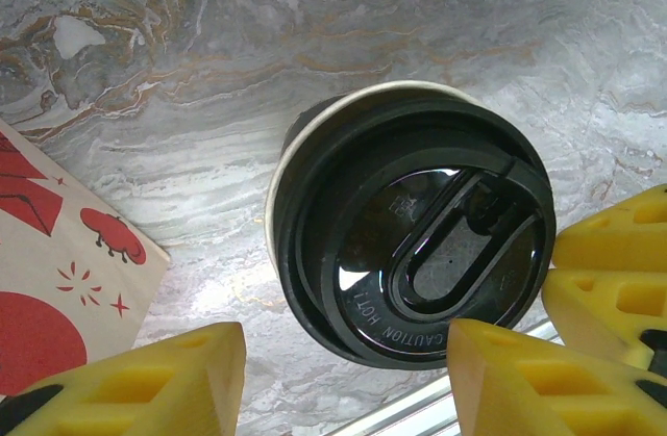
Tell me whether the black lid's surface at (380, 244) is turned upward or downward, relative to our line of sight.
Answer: down
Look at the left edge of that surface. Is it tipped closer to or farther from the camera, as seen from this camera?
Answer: closer
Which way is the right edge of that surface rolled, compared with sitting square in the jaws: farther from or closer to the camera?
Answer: farther
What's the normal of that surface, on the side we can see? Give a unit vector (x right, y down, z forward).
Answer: (0.19, 0.34, -0.92)
